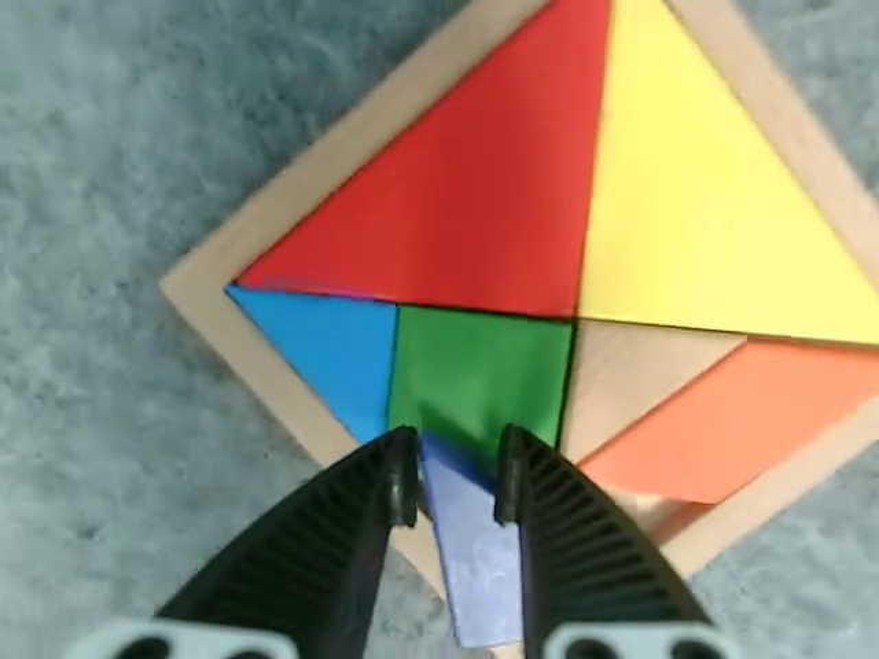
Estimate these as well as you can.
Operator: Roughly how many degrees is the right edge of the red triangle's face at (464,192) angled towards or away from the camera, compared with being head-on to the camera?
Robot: Towards by 1°
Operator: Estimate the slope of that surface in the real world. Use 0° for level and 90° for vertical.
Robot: 1°
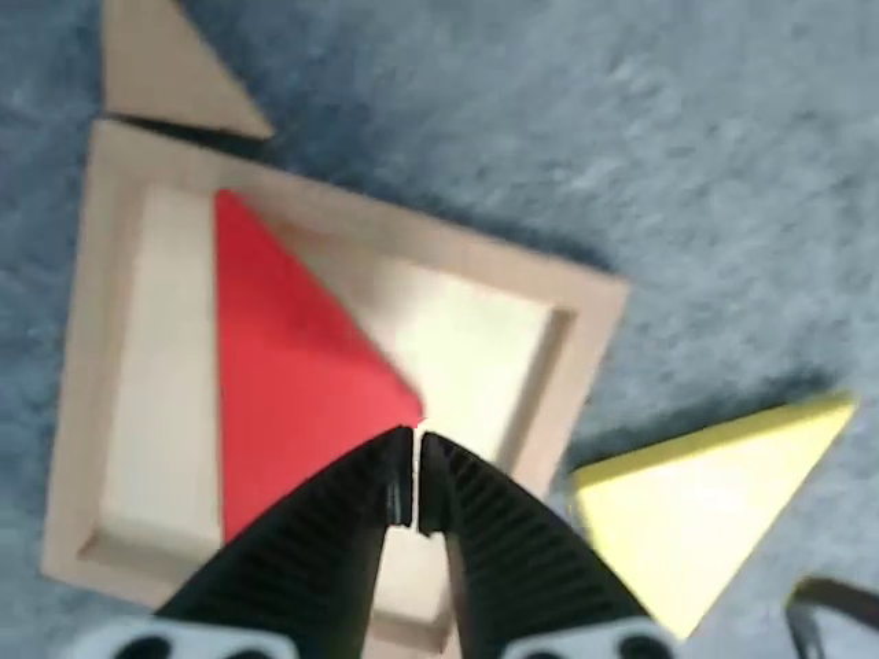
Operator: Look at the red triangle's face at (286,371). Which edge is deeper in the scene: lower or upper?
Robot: Lower
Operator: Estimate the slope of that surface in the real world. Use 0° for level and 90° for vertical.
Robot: 2°
